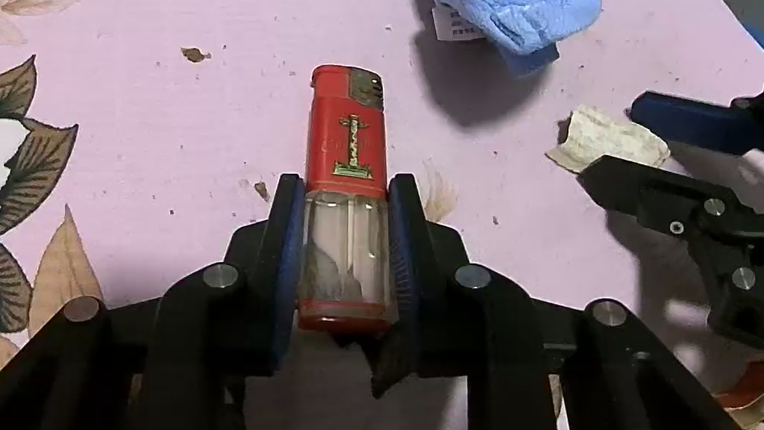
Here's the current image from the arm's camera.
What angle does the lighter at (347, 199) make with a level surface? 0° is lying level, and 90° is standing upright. 3 degrees
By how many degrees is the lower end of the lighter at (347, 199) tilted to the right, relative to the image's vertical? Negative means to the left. -2
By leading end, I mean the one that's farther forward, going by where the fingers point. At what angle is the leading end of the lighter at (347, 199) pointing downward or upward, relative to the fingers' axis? Upward by 35 degrees
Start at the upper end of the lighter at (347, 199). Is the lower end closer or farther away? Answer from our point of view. Closer
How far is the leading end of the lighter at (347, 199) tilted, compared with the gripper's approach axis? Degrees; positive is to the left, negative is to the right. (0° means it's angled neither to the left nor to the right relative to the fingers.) -3
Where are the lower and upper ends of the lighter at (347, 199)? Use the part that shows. (342, 332) and (352, 65)
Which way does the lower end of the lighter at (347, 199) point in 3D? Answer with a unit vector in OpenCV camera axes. x=0.00, y=0.93, z=-0.37
